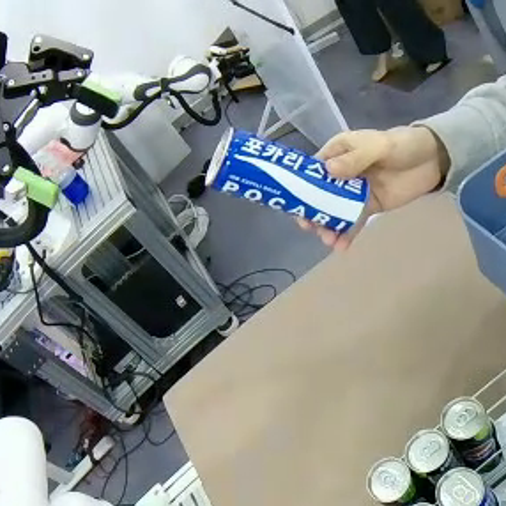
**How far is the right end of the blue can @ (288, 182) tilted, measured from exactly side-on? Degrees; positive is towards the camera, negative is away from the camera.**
-12

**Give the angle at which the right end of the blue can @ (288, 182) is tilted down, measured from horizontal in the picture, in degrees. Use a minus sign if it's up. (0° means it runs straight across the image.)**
22

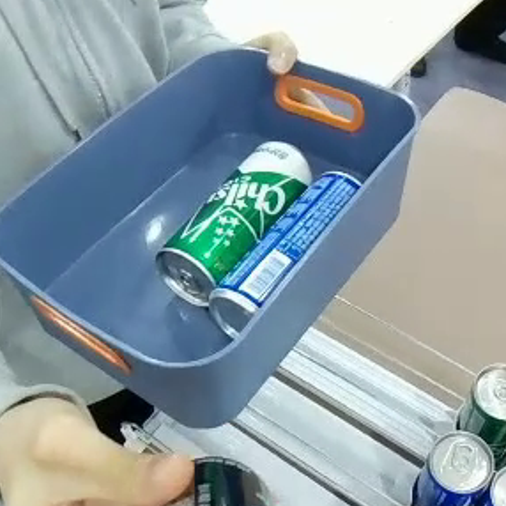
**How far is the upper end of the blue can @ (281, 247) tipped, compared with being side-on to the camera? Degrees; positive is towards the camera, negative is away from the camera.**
-35

